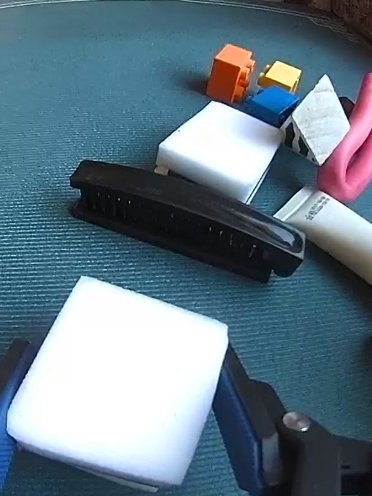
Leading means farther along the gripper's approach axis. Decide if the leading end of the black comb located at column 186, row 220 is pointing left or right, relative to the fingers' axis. Left
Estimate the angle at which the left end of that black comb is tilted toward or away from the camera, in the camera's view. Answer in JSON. {"direction": "away", "degrees": 5}
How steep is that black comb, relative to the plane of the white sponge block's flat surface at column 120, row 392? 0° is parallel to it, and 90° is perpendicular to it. 2 degrees
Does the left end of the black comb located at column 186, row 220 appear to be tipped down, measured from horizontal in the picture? No
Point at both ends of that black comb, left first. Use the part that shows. column 69, row 179 and column 301, row 264
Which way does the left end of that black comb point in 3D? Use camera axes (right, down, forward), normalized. [-0.94, -0.35, 0.06]
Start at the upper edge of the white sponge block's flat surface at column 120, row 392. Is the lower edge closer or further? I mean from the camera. Closer
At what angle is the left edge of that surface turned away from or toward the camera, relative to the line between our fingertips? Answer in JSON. {"direction": "toward", "degrees": 4}
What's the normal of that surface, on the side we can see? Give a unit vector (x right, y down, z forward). [0.22, -0.63, -0.75]
